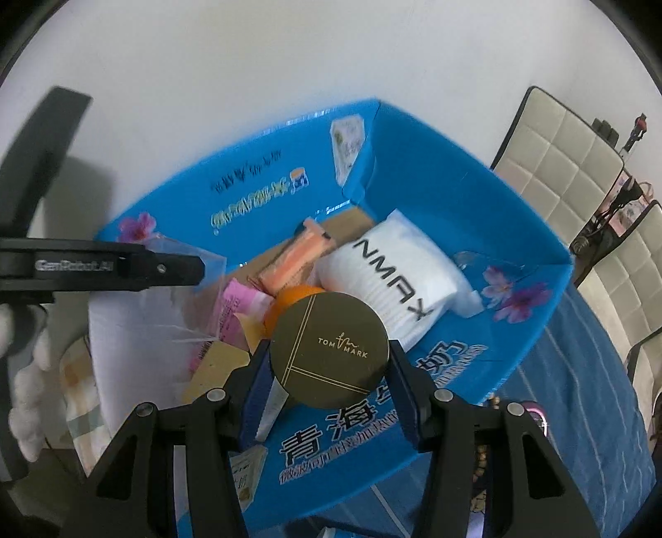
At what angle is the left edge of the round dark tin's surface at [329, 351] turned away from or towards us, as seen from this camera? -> 2 degrees away
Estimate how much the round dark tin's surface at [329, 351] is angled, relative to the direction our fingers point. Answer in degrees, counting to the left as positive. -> 3
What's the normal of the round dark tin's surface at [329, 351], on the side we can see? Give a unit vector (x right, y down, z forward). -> [-0.04, -0.29, -0.96]
